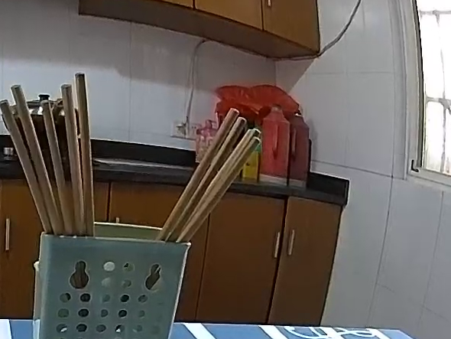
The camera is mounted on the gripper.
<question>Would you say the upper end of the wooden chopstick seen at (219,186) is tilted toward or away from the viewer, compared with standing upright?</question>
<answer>toward</answer>
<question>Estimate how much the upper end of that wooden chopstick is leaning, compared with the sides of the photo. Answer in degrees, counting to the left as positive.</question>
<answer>-35</answer>
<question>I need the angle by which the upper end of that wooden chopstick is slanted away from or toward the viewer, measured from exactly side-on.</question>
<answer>toward by 12°</answer>
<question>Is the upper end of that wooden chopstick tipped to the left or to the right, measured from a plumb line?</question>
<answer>right</answer>
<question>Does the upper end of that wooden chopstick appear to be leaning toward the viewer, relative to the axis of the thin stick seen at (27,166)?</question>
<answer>nope</answer>
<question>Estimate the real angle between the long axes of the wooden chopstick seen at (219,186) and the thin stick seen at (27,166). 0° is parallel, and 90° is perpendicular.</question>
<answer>41°</answer>
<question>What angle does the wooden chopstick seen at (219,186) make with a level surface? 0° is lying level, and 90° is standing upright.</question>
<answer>61°</answer>
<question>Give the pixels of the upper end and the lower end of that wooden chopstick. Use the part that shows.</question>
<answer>(257,129) and (178,243)</answer>
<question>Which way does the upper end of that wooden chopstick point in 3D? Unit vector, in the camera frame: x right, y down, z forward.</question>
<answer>(0.58, -0.80, -0.17)</answer>
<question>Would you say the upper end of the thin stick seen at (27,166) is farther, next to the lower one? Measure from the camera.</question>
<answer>nope</answer>
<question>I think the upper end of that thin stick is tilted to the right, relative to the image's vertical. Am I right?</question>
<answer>nope</answer>
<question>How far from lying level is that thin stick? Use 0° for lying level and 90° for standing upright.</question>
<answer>61°</answer>
